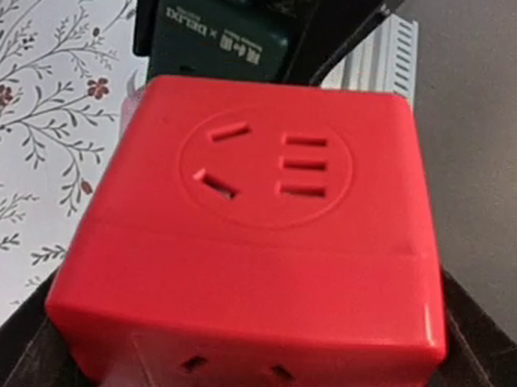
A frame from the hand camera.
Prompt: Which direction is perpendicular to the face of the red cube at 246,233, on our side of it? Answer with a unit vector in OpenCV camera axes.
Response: [0.03, -0.65, -0.76]

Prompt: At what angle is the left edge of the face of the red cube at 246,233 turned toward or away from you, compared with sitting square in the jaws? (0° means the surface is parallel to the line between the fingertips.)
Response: 0°

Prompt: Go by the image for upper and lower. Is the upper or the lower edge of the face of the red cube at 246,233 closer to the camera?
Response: lower

